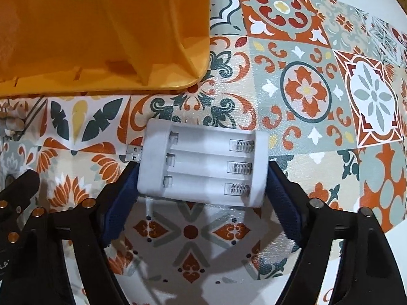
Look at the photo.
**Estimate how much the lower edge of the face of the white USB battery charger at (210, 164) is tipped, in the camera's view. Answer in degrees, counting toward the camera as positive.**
3

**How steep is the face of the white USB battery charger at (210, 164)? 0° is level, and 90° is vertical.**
2 deg

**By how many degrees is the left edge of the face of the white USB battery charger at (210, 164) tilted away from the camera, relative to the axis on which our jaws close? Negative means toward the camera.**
-2

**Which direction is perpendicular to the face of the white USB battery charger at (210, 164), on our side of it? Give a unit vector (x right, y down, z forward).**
[0.05, -0.12, -0.99]

